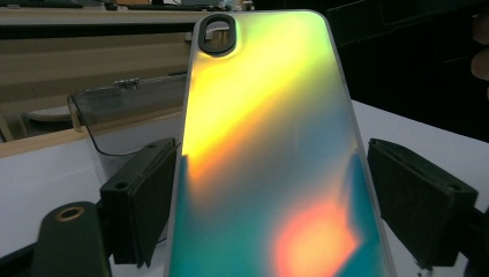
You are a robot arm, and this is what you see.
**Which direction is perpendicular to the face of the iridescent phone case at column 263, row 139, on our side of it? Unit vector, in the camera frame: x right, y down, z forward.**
[-0.04, -0.45, -0.89]

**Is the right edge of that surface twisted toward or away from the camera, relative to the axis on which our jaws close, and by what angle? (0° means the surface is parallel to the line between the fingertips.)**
toward by 2 degrees

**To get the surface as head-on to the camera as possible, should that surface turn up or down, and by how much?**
turn it down by 26 degrees

